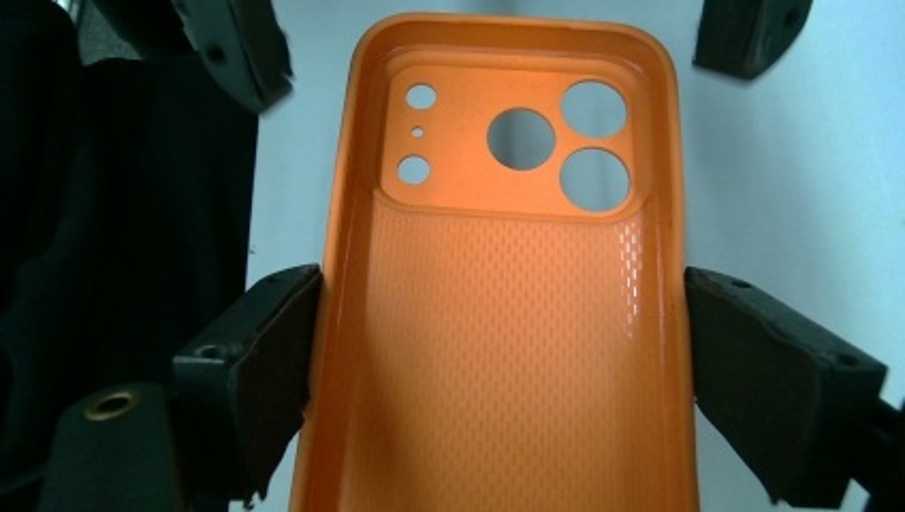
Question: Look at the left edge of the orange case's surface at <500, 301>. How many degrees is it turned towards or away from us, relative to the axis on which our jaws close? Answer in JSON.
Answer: {"direction": "away", "degrees": 2}

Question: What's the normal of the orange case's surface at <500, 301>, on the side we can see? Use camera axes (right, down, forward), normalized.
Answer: x=-0.03, y=-0.21, z=-0.98

